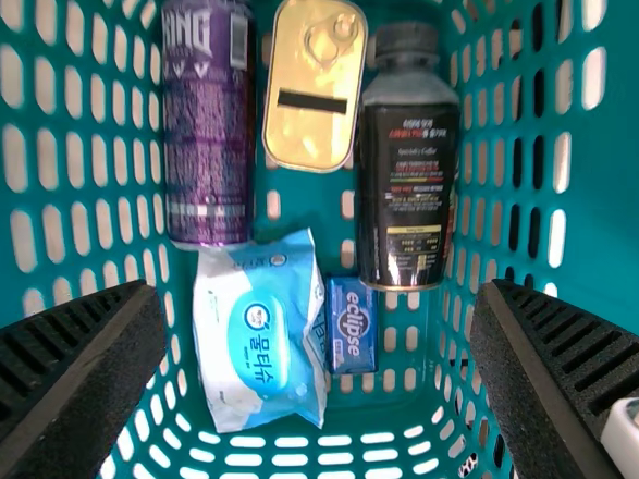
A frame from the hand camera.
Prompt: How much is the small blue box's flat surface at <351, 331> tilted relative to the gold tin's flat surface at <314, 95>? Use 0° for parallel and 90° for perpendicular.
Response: 1 degree.

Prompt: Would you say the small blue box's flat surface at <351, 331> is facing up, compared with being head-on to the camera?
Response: No.

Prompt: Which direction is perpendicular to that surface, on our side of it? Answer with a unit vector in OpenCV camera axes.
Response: [-0.02, 0.14, -0.99]

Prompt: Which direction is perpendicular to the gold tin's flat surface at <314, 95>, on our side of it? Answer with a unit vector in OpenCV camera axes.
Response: [-0.01, 0.14, -0.99]

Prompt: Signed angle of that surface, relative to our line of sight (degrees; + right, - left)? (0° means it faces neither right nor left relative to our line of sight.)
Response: -1

